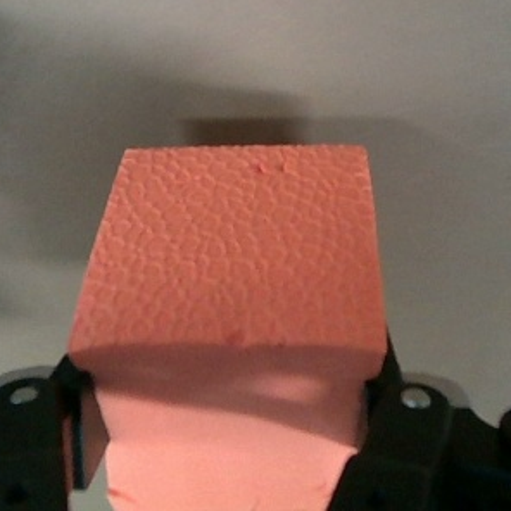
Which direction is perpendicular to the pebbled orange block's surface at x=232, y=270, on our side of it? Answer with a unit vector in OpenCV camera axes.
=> x=-0.03, y=-0.62, z=-0.79
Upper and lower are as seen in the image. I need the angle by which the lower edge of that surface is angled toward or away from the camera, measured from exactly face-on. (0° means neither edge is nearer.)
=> toward by 37°
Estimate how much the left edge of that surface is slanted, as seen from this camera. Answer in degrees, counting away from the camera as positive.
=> 4
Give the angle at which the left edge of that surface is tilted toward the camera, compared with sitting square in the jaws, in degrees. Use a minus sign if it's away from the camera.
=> 1
